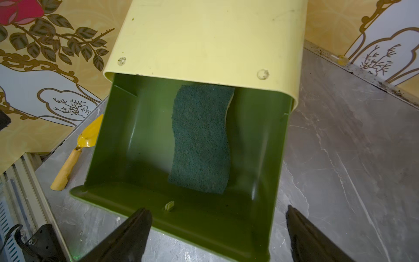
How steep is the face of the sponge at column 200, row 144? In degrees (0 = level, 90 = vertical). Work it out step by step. Normal (right, down, forward): (-0.26, -0.15, -0.96)
Up: (-0.19, -0.30, -0.93)
Result: 10 deg
